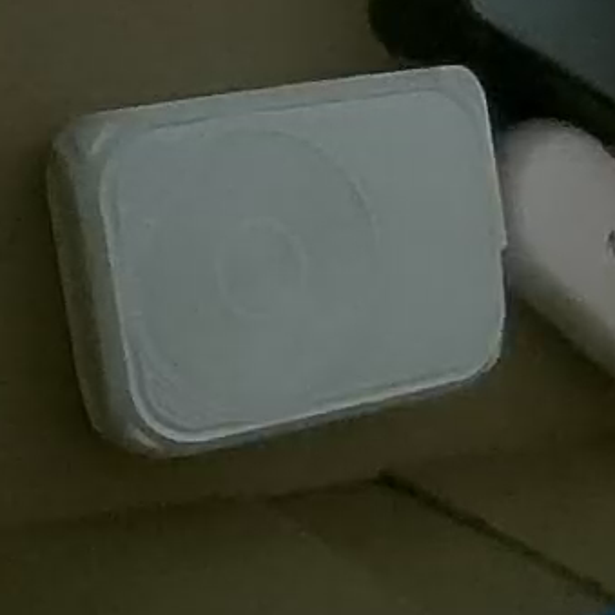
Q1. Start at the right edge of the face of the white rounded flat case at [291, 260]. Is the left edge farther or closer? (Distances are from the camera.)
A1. closer

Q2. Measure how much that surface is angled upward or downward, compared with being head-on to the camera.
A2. down by 3°

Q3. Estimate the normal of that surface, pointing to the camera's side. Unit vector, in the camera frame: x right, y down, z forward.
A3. (0.44, 0.08, -0.90)

